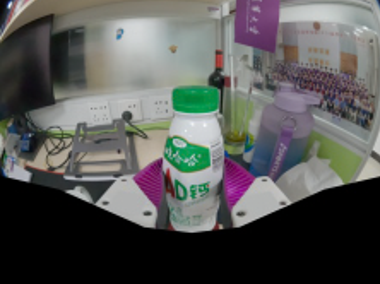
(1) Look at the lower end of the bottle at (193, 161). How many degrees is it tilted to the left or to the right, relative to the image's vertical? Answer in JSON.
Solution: {"direction": "left", "degrees": 1}
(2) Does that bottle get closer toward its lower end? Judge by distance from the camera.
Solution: Nope.
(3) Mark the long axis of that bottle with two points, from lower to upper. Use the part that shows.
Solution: (192, 232) and (194, 86)
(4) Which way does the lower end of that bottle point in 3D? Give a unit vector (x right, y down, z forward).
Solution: [0.00, 0.95, 0.31]
